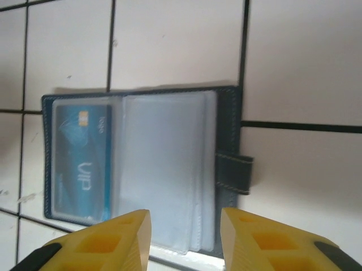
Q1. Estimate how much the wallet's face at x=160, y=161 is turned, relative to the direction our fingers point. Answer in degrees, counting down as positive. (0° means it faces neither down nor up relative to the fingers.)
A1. -25

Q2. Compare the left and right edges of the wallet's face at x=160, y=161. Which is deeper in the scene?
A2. left

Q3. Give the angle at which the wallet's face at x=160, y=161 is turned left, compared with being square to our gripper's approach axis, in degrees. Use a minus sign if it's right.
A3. 18

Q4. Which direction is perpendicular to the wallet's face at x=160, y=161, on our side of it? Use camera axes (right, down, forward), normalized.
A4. (-0.29, 0.01, -0.96)

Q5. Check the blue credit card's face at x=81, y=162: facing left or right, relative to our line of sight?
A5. left

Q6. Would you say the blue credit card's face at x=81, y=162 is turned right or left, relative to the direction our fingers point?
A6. left

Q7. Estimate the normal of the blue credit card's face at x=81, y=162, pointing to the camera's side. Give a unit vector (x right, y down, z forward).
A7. (-0.36, 0.02, -0.93)

